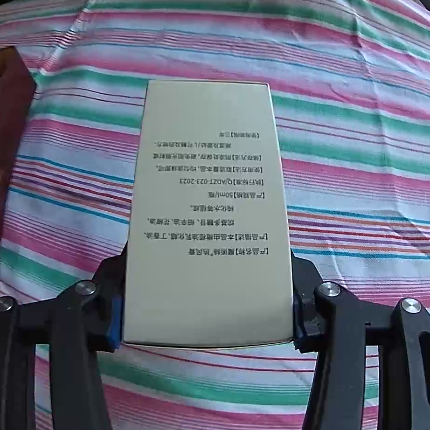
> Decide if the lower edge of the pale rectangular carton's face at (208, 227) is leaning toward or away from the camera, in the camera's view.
toward
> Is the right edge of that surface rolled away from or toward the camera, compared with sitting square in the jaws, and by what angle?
away by 1 degree
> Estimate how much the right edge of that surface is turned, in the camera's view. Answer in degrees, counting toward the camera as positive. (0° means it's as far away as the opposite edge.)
-2
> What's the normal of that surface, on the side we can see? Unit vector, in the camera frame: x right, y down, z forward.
(0.05, -0.27, -0.96)
